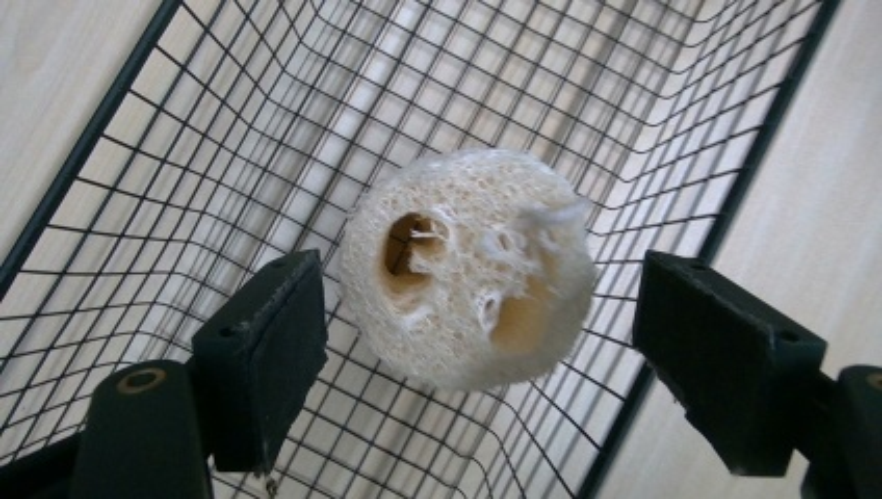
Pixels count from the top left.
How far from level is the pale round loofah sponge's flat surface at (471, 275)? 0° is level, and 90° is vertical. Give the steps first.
Normal (right, down, forward): x=-0.07, y=0.19, z=-0.98
Up: x=0.05, y=-0.04, z=-1.00
Result: 15 degrees
